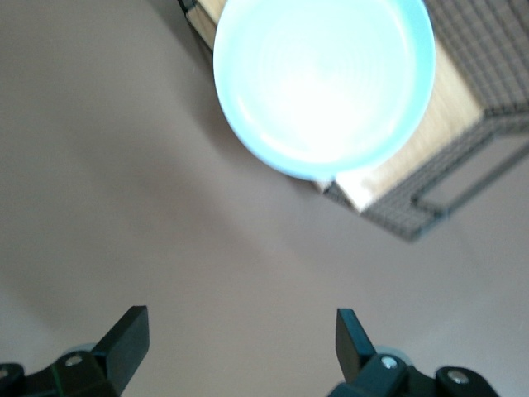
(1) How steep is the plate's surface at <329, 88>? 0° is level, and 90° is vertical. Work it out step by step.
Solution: Normal (right, down, forward): (0.04, 0.14, -0.99)
Up: (0.07, 0.14, -0.99)
Result: 2°
